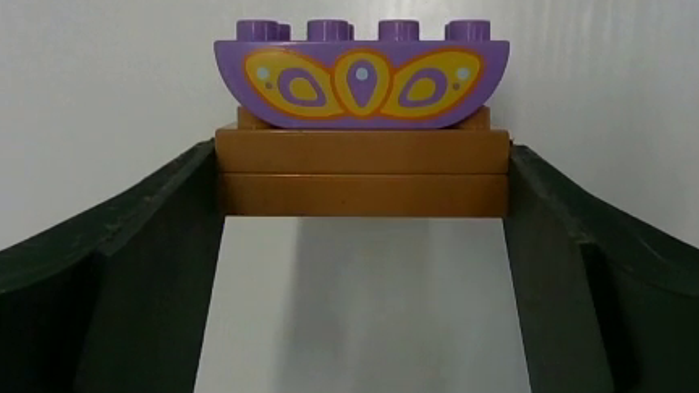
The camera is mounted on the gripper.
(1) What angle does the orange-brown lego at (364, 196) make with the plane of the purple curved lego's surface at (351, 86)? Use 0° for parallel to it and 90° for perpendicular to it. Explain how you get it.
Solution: Ends: right (507, 195); left (218, 196)
Axis, left to right (right, down, forward): x=1.00, y=0.00, z=-0.06
Other normal: x=-0.06, y=0.28, z=-0.96
Result: 0 degrees
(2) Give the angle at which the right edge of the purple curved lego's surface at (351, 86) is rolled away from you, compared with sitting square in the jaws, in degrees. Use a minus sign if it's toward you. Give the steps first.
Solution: Normal (right, down, forward): x=-0.06, y=0.28, z=-0.96
Line between the fingertips: x=1.00, y=0.00, z=-0.07
Result: 0
